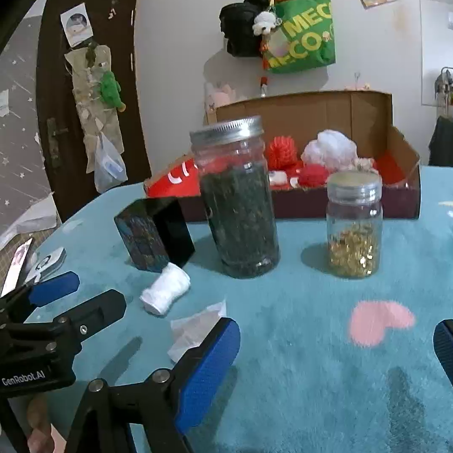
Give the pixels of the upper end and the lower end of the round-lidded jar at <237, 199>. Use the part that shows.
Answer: <223, 122> and <256, 275>
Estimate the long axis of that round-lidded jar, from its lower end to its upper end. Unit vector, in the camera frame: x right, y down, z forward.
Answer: x=-0.25, y=-0.88, z=-0.41
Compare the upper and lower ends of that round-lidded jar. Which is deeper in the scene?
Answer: lower
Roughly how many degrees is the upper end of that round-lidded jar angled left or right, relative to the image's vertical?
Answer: left by 12°
